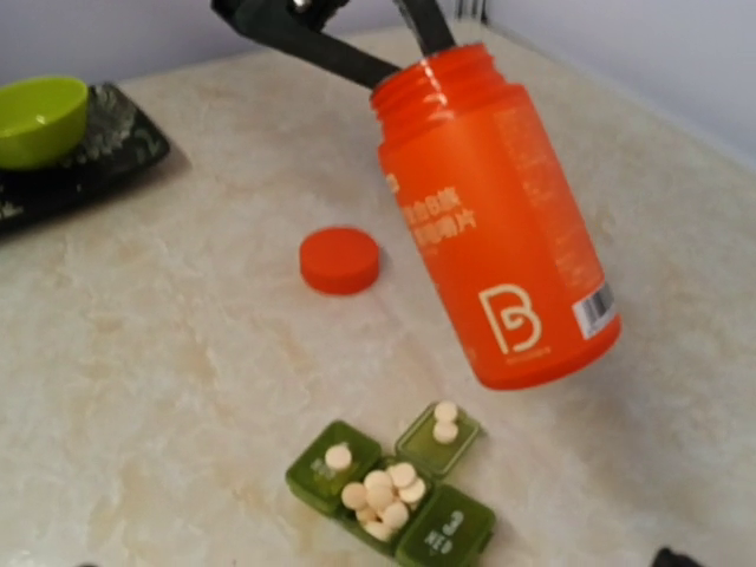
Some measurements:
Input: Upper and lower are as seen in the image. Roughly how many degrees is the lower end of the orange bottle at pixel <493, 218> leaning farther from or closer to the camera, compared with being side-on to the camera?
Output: 4 degrees farther from the camera
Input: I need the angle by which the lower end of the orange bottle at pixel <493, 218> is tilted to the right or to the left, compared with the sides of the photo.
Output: 23 degrees to the right
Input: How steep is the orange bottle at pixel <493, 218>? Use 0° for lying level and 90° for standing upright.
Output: 47 degrees
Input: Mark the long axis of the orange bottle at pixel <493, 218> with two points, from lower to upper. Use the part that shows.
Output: <557, 378> and <424, 60>
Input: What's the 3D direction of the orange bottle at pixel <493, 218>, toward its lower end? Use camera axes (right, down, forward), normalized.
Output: [0.40, 0.91, 0.08]
